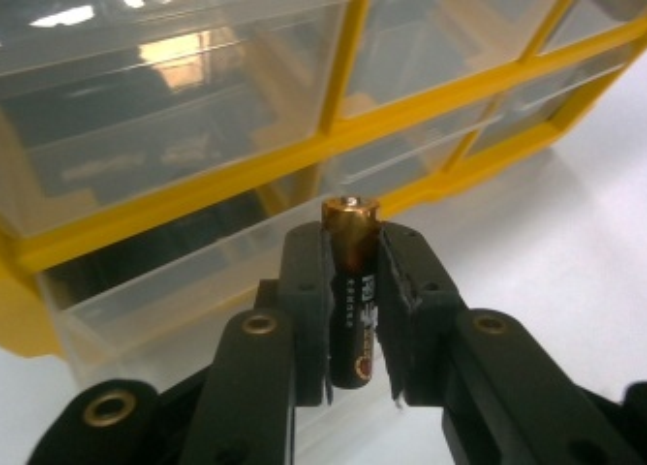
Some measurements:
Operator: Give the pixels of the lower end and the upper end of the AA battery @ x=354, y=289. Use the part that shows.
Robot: x=353, y=388 and x=355, y=196
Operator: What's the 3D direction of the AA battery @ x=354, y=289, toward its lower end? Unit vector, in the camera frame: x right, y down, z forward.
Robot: x=0.01, y=0.96, z=0.28
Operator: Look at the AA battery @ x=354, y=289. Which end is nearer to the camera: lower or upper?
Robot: upper
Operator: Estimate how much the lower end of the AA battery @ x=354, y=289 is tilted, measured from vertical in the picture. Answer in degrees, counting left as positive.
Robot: 1
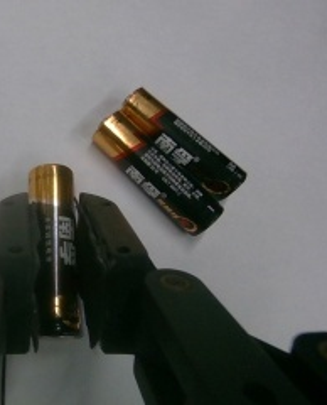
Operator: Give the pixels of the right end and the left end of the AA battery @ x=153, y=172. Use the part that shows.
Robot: x=210, y=224 and x=99, y=124
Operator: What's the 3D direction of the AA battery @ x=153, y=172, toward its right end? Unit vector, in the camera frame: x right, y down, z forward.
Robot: x=0.71, y=0.70, z=0.06
